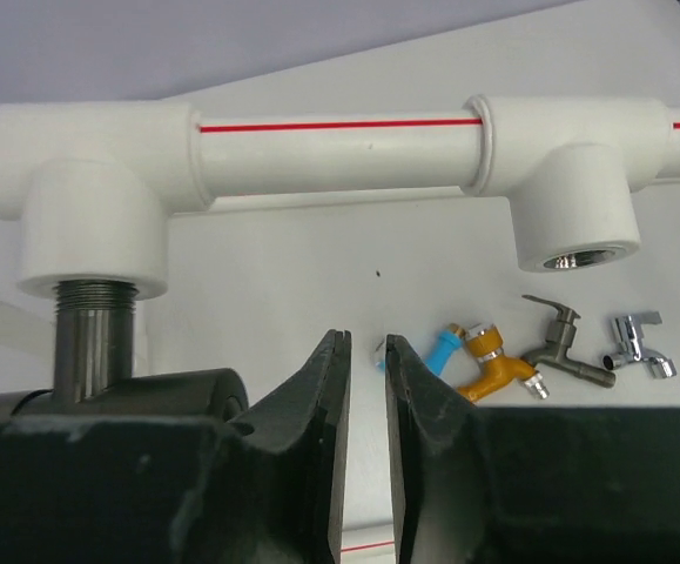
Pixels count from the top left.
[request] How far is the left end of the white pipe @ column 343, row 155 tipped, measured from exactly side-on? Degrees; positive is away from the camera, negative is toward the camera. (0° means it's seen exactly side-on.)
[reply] -3
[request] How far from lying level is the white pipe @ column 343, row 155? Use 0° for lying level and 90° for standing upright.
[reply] 1 degree
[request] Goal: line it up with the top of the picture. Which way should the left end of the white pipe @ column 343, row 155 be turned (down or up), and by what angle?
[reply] turn it 3 degrees up
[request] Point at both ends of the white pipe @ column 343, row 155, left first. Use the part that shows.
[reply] column 201, row 162 and column 481, row 149
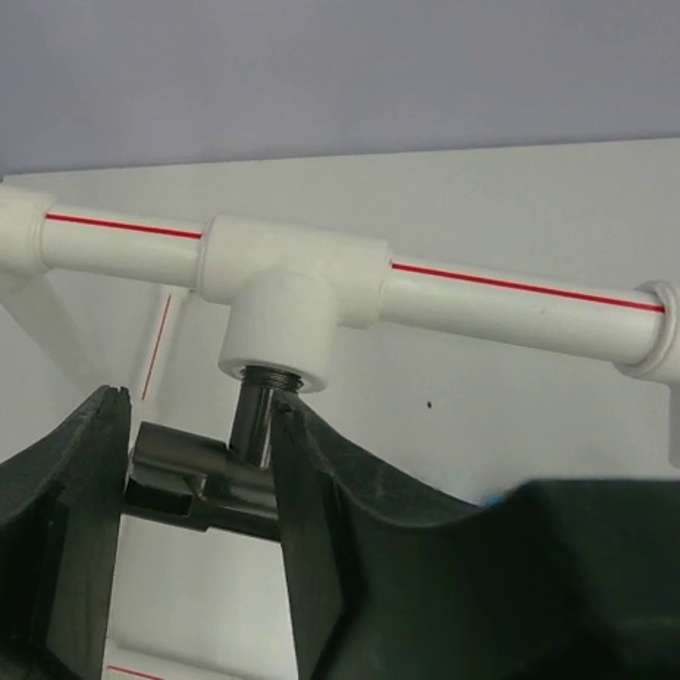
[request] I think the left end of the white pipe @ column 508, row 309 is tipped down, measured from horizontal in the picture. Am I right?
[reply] no
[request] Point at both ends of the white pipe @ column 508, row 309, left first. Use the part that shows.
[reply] column 384, row 286 and column 658, row 337
